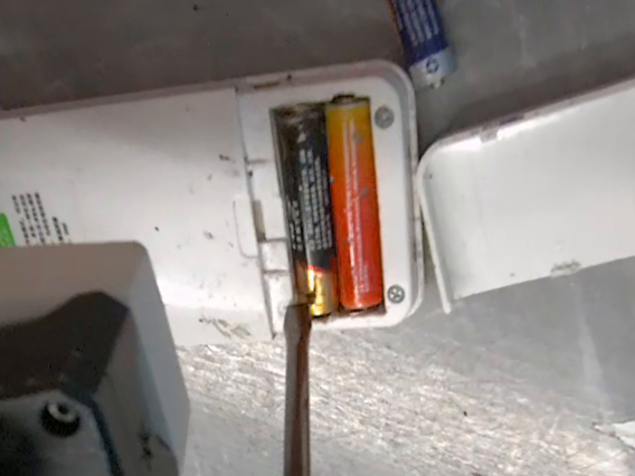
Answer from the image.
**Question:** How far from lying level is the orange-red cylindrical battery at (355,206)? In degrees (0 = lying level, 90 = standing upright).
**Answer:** 2 degrees

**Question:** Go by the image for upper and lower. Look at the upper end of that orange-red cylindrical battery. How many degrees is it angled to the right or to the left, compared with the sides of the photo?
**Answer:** 4 degrees left

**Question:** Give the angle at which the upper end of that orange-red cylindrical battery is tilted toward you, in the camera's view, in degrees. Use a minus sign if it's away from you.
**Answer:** 14

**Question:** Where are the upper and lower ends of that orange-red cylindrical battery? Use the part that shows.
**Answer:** (347,94) and (362,310)

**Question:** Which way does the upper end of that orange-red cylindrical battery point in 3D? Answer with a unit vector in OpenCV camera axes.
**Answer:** x=-0.10, y=-0.96, z=-0.28

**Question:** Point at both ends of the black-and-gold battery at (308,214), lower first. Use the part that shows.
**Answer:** (320,317) and (296,103)

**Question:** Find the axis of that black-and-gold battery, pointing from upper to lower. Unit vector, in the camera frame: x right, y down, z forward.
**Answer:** x=0.11, y=0.96, z=0.25

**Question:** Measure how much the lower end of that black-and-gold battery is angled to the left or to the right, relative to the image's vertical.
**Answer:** 6 degrees right

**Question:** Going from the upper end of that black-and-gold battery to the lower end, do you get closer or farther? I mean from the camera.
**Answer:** Farther

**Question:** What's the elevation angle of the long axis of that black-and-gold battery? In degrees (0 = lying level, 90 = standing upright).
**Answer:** 0 degrees

